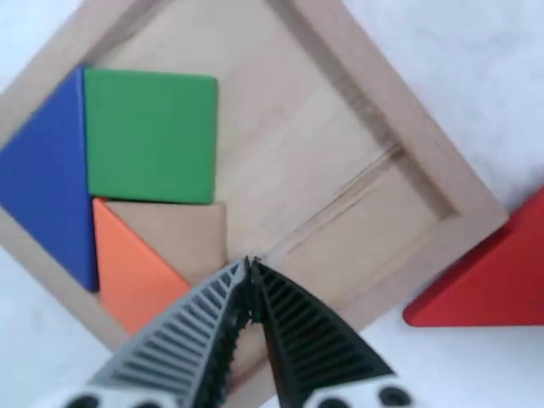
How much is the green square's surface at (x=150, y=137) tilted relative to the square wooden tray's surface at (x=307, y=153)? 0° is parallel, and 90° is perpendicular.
2 degrees
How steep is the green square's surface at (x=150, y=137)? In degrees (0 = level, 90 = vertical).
1 degree
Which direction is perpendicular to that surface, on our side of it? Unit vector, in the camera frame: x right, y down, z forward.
(-0.03, 0.21, -0.98)
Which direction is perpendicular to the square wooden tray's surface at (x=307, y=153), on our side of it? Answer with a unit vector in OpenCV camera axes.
(-0.06, 0.20, -0.98)
